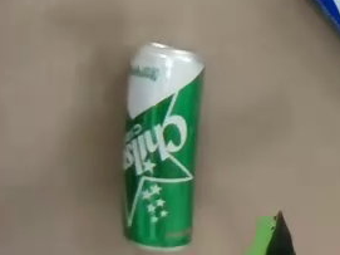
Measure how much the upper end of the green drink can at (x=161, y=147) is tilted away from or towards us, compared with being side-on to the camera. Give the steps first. Ends: upper (x=173, y=46); lower (x=157, y=250)
Axis, lower to upper (right, down, forward): (0.10, -0.98, -0.15)
Result: 12° towards
